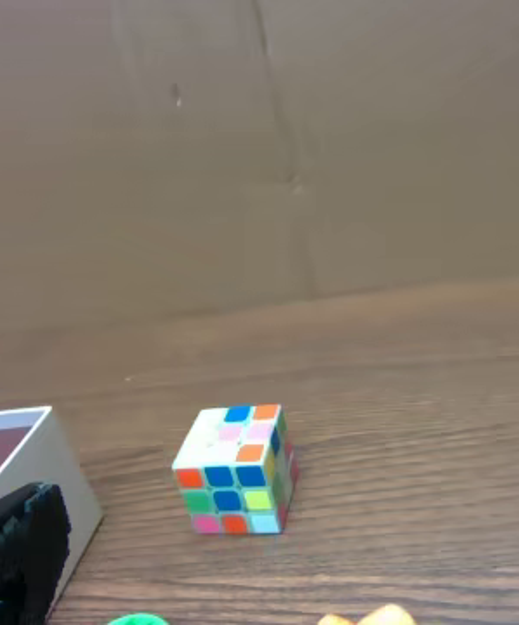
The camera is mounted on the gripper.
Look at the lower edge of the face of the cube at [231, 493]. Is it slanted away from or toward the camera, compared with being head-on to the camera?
away from the camera
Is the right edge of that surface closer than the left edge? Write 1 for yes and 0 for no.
1
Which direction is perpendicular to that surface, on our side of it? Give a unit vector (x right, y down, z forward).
(-0.23, 0.45, -0.86)
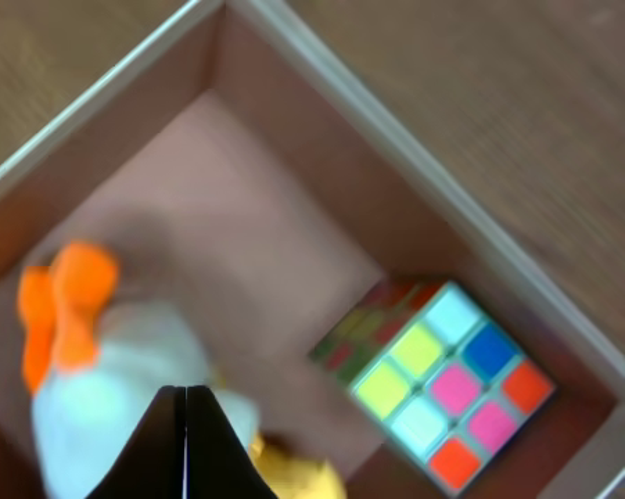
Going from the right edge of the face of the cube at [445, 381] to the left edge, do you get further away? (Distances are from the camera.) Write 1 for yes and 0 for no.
0
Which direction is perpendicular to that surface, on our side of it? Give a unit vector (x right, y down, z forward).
(0.31, -0.08, -0.95)
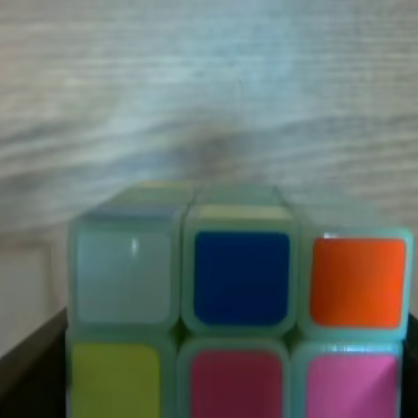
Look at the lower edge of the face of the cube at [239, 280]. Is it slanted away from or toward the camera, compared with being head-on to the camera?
away from the camera
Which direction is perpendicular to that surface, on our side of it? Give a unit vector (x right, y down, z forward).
(-0.02, 0.15, -0.99)
